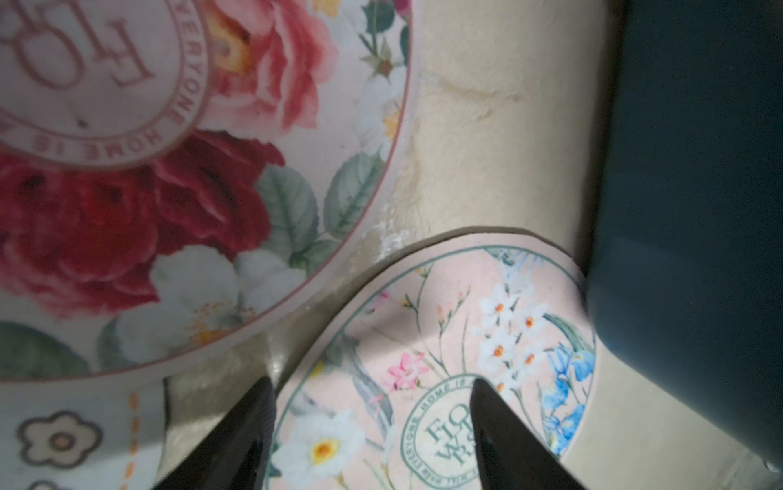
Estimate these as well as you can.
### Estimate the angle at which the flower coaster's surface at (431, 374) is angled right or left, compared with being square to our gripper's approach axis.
19 degrees right.

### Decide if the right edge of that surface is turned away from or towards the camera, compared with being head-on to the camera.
Away.

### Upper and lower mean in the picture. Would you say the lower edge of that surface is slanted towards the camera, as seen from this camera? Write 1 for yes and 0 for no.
0

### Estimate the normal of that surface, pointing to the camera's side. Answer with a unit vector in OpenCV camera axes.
(0.34, 0.26, -0.90)

